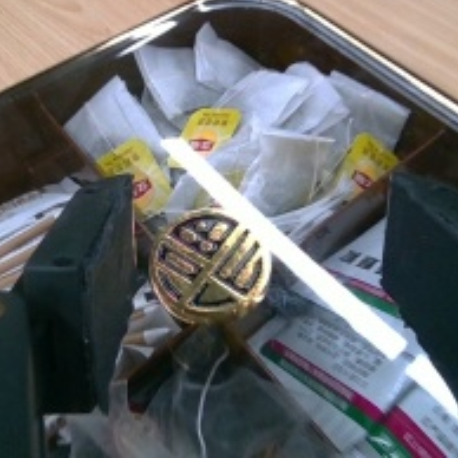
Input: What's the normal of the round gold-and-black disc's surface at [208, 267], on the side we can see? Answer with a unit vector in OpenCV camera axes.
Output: (-0.03, -0.48, -0.88)
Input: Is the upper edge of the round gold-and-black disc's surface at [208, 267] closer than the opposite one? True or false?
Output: False
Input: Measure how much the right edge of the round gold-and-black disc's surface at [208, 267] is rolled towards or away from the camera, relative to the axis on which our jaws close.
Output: Towards by 3°
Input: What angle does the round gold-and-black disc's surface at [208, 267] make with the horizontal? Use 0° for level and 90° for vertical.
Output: 3°
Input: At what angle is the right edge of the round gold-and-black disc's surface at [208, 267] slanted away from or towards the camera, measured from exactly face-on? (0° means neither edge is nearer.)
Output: Towards by 4°
